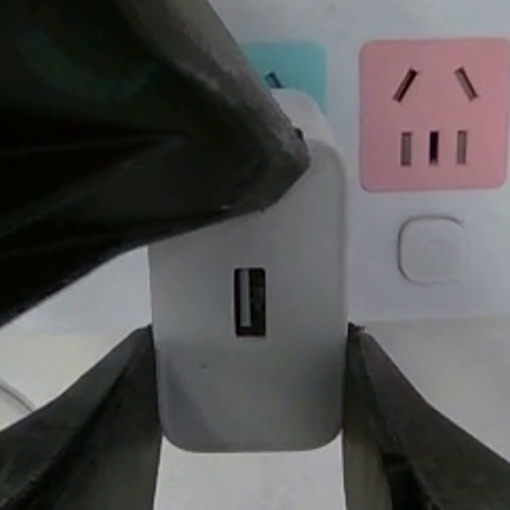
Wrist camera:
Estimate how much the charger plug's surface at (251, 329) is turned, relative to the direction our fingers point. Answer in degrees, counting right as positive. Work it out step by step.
Normal (right, down, forward): [0.00, 0.19, -0.98]
Fingers: [0.03, -0.78, 0.63]
Result: 3

